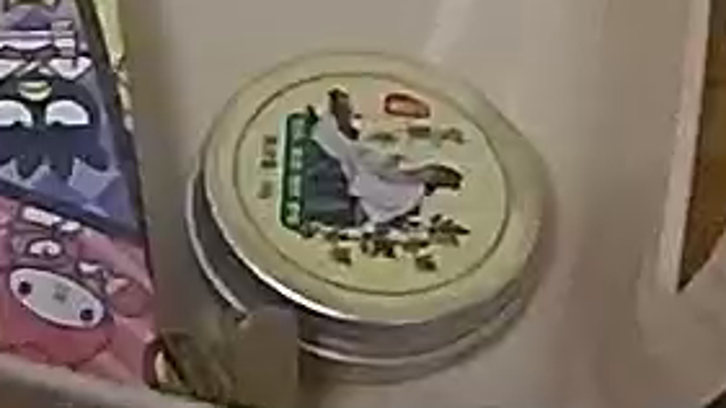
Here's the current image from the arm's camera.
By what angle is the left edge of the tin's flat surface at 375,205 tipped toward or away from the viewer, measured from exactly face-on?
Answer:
Toward by 13 deg
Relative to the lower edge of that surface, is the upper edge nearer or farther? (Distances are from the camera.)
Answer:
Farther
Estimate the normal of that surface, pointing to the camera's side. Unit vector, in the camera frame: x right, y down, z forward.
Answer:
x=0.18, y=-0.57, z=-0.80
